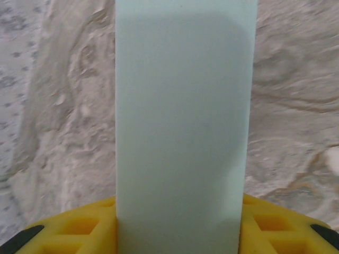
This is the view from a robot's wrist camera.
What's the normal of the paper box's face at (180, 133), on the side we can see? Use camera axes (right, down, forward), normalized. (-0.14, 0.09, -0.99)
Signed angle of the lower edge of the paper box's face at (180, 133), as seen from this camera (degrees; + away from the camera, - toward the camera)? 7
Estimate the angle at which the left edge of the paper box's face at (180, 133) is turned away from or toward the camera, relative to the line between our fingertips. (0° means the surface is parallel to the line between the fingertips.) 7° away
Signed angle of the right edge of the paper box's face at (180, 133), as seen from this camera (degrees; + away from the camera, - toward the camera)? -5
